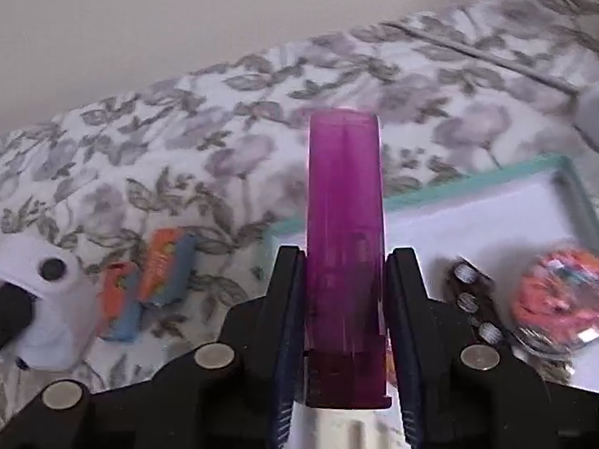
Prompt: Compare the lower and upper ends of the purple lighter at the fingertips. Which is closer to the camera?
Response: Lower.

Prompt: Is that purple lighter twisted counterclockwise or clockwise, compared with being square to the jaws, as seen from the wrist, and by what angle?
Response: 0°.

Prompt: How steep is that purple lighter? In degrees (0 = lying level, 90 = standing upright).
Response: 17°.

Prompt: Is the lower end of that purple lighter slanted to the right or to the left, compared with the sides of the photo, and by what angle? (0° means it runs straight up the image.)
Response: 0°.

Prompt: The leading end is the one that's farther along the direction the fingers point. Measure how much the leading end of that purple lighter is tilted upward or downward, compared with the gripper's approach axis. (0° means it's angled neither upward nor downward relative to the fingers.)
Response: 50° up.

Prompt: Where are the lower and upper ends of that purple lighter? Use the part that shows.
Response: (346, 408) and (344, 109)

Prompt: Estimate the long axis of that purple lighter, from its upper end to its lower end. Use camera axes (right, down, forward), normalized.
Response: x=-0.03, y=0.97, z=-0.25

